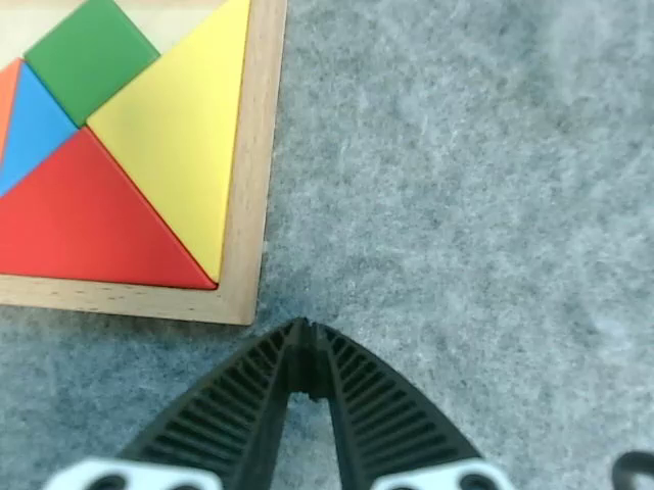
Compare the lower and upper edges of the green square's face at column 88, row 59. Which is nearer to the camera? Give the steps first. Normal (right, down, forward): [-0.10, -0.17, -0.98]
Result: the lower edge
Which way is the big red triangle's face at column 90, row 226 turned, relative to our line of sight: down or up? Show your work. Normal (right, down, forward): [-0.13, -0.14, -0.98]
Result: up
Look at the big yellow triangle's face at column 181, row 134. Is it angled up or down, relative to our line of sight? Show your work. Normal (right, down, forward): [-0.10, -0.15, -0.98]
Result: up
